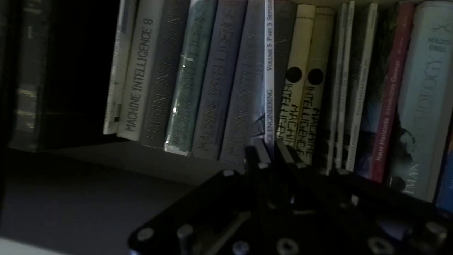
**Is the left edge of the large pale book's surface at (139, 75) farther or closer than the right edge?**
farther

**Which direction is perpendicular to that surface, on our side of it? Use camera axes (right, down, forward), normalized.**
[-0.11, 0.05, -0.99]

